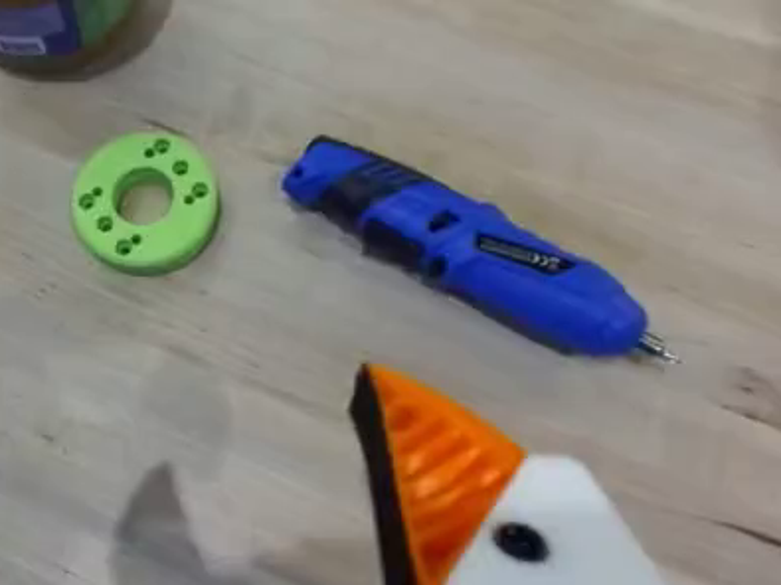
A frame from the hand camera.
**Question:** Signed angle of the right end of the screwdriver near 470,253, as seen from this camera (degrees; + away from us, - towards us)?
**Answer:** 0

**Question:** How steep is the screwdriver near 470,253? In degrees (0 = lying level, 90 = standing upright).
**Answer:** 4 deg

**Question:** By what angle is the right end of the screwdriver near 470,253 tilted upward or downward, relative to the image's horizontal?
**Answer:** Down by 28 deg

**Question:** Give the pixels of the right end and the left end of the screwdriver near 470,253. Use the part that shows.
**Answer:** 674,364 and 295,159

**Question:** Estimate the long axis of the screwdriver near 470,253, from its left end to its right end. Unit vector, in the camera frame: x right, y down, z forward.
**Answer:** [0.85, 0.52, -0.06]

